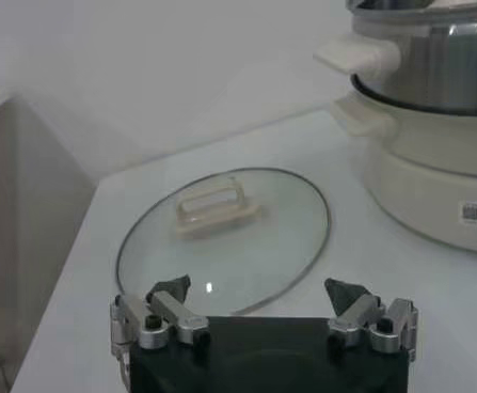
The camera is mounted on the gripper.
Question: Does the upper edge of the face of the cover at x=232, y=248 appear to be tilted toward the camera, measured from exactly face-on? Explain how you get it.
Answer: Normal (right, down, forward): [-0.26, -0.79, -0.56]
Result: No.

